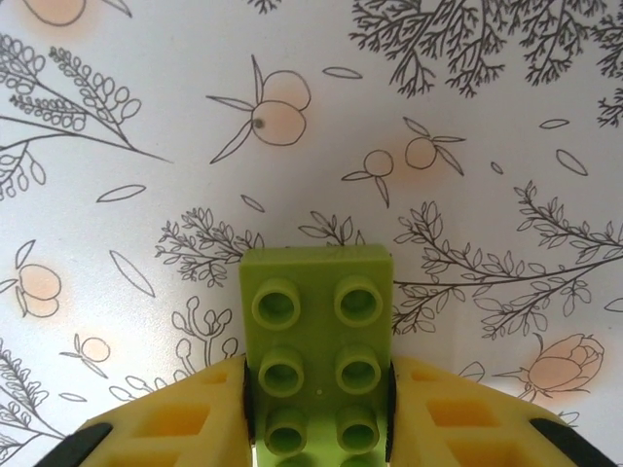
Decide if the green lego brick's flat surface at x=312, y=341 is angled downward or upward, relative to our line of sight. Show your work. Normal (right, down, forward): [0.00, 0.23, -0.97]
Result: down
